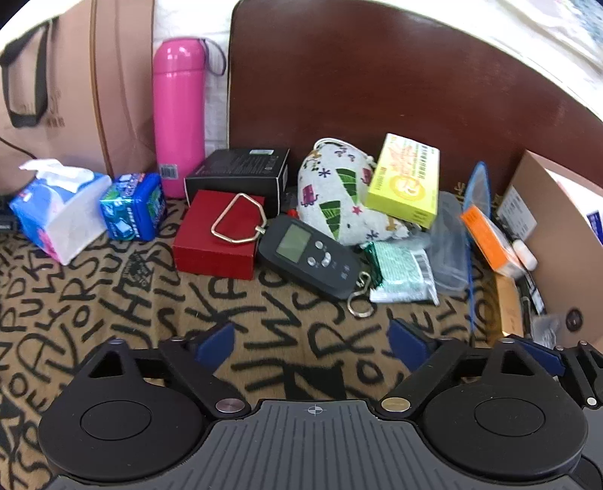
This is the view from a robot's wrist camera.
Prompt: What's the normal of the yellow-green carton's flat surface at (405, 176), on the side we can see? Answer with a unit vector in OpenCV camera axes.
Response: x=0.01, y=-0.58, z=-0.81

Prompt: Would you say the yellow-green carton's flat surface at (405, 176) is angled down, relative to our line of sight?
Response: No.

